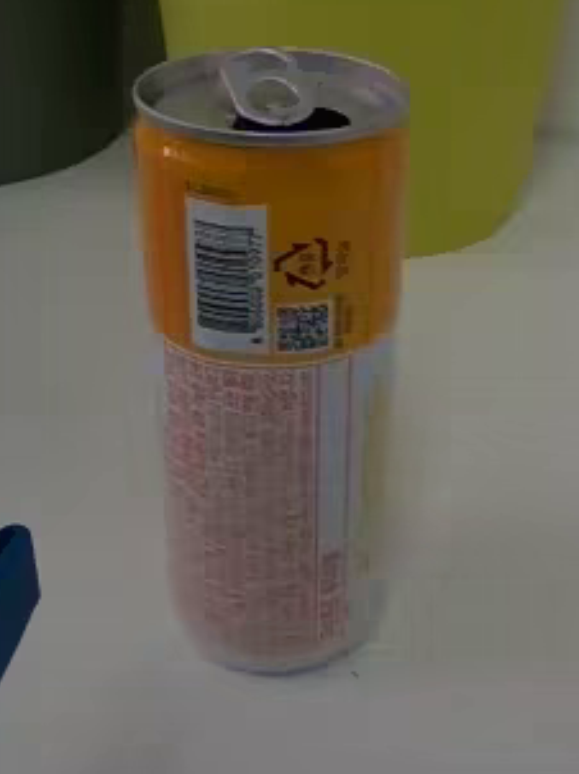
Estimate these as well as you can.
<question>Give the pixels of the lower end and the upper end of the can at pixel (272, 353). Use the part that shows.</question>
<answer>(286, 670) and (260, 50)</answer>
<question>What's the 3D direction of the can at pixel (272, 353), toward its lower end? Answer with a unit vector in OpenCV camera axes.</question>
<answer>x=0.03, y=0.82, z=0.57</answer>
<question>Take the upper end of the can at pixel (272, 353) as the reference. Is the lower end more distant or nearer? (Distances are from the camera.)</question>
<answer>more distant</answer>
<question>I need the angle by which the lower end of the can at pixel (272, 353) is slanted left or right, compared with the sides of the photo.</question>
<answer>right by 2°</answer>
